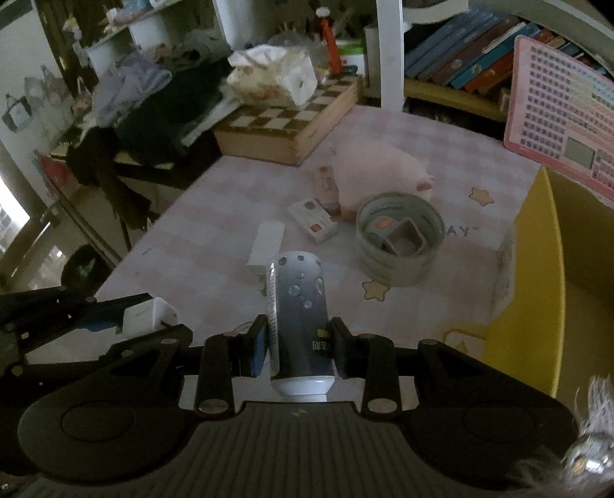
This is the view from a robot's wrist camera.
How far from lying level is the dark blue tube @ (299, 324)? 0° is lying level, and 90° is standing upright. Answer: 6°.
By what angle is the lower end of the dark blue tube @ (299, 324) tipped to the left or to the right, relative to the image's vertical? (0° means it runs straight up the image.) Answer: 5° to the right.
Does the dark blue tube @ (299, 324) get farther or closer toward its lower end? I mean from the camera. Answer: Closer.
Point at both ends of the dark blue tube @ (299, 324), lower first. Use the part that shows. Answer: (305, 397) and (293, 251)
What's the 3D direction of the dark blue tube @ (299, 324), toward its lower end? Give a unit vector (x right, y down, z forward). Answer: (0.10, 0.84, -0.54)
